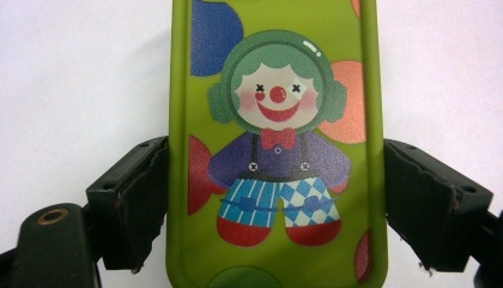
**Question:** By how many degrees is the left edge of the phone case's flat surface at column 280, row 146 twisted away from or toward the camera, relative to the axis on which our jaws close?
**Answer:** 0 degrees

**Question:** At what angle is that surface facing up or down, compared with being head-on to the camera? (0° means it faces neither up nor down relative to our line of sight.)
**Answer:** Up by 5 degrees

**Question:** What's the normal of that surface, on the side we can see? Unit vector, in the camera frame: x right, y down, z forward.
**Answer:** x=0.01, y=-0.09, z=-1.00

